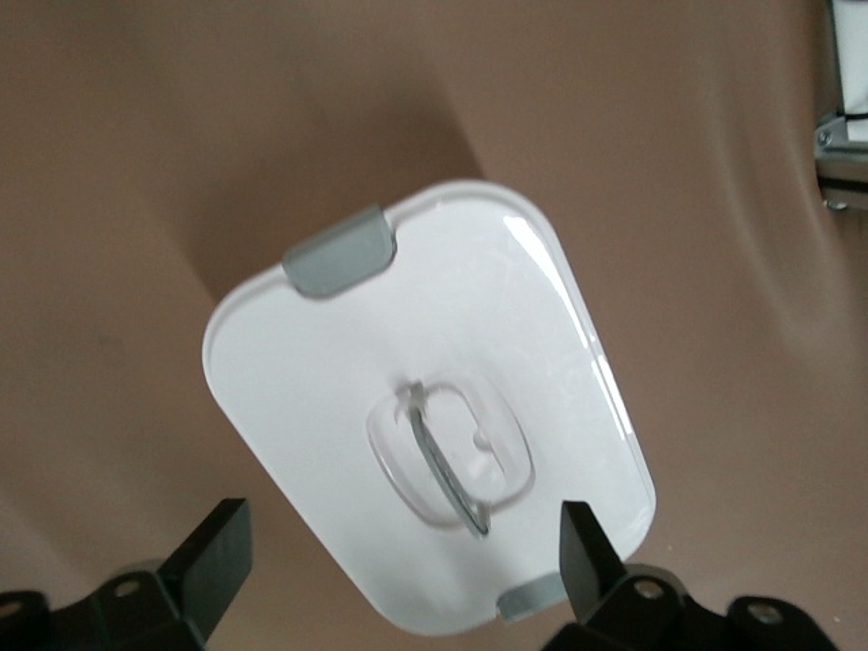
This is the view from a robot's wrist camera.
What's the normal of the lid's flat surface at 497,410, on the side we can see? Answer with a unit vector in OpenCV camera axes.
[0.07, 0.36, -0.93]
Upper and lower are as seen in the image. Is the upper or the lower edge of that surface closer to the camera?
Upper
